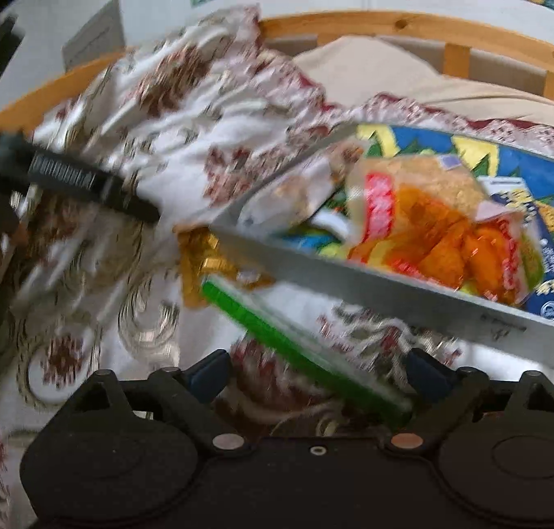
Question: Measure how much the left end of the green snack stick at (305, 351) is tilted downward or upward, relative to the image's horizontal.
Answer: Up by 33°

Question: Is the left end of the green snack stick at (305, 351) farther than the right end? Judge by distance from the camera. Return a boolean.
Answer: True

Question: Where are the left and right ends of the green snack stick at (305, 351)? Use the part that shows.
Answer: (203, 279) and (411, 416)

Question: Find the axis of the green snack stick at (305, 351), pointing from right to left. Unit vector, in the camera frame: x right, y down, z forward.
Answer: (-0.76, -0.45, 0.47)

